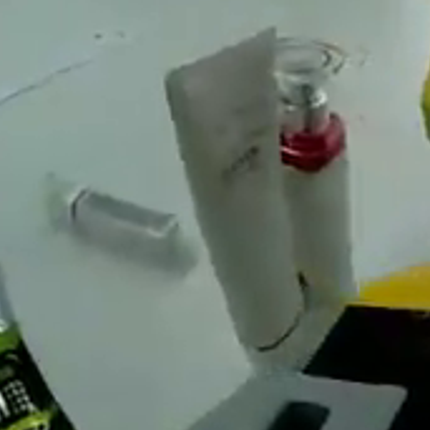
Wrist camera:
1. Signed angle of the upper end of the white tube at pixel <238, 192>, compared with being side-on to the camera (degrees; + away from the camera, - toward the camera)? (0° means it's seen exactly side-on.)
-39
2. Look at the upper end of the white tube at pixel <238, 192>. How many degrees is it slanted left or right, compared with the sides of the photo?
11 deg left
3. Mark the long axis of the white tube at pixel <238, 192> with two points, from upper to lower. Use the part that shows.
<219, 31> and <279, 349>
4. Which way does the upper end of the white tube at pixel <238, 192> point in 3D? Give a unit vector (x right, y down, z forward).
[-0.15, -0.78, -0.61]
